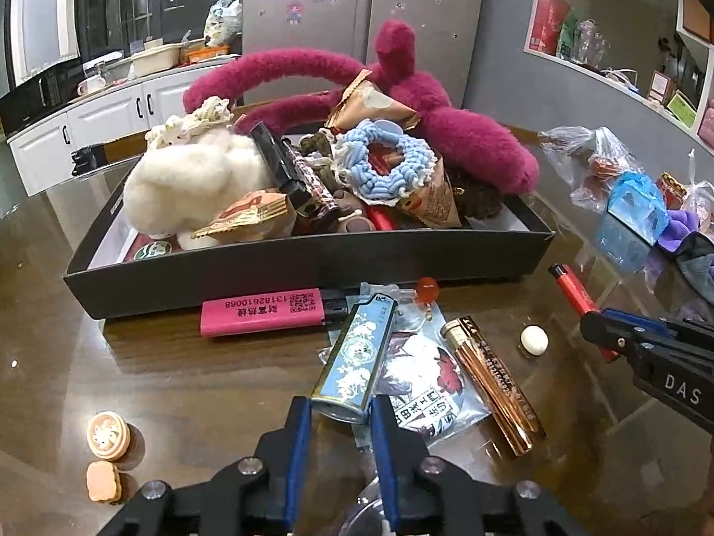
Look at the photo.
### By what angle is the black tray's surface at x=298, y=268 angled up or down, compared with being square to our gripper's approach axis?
Down by 36°

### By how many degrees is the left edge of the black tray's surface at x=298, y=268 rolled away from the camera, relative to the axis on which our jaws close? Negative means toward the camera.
-11

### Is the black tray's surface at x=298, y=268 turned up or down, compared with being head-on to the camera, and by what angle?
Down by 41°

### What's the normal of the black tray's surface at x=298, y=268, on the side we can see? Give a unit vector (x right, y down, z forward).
x=0.23, y=0.65, z=-0.72

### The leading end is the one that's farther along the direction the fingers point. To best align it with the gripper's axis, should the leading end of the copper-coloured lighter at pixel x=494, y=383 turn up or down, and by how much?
Turn it down by 39°

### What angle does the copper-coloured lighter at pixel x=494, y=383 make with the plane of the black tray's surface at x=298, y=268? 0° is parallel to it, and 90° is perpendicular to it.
80°

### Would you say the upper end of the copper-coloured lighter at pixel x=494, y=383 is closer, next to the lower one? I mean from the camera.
No

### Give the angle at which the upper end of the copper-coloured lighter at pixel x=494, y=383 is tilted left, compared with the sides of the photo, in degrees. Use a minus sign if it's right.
31

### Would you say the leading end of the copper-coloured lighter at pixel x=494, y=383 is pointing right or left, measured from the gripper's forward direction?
Left

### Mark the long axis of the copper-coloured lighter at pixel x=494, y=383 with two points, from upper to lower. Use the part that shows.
x=452, y=318 and x=532, y=449

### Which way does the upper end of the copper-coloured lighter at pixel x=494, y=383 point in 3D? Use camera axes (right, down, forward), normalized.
x=-0.39, y=-0.66, z=0.64

